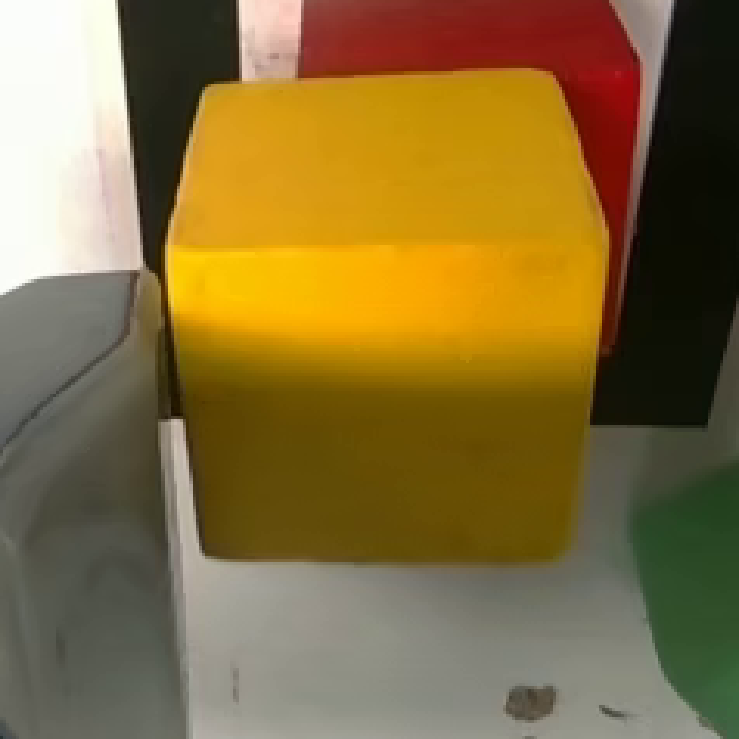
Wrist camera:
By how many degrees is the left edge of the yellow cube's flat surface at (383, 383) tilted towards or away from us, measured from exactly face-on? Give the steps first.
Normal (right, down, forward): [0.00, 0.45, -0.89]
Result: 0°

